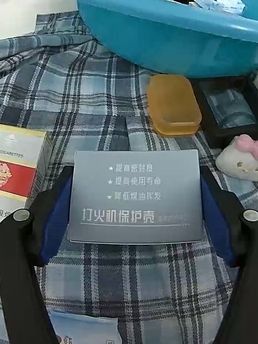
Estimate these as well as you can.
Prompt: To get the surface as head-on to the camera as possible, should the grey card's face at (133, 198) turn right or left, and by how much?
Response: turn it right by 1 degree

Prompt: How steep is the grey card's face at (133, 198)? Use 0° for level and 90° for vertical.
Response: 6 degrees

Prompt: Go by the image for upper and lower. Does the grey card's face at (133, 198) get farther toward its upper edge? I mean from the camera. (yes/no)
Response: yes

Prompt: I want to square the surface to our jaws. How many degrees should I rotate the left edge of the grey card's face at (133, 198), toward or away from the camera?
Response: turn it toward the camera by 1 degree

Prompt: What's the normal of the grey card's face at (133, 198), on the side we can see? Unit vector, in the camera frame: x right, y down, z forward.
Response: x=-0.03, y=-0.32, z=-0.95

